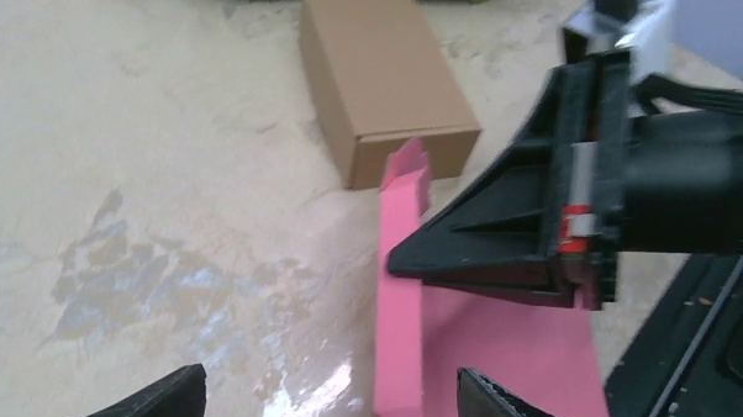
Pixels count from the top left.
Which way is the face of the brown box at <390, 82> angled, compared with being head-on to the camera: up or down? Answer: up
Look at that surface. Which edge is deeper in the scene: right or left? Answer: right
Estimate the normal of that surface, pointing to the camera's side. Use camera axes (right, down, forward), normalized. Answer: x=0.13, y=-0.61, z=-0.78
